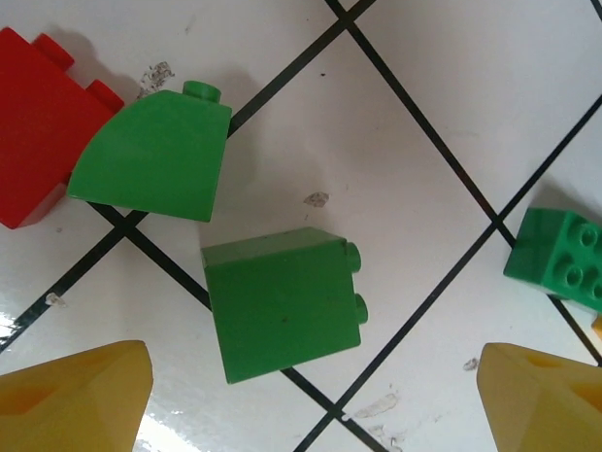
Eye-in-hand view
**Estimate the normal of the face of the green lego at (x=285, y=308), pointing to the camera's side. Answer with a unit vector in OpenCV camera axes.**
x=0.25, y=0.08, z=-0.97

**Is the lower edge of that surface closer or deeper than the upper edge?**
Deeper

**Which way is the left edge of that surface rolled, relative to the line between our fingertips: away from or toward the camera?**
Toward

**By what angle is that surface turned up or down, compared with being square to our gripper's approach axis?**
Up by 22 deg

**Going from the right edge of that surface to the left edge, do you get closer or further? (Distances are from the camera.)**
Closer

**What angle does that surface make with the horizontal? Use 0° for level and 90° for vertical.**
3 deg

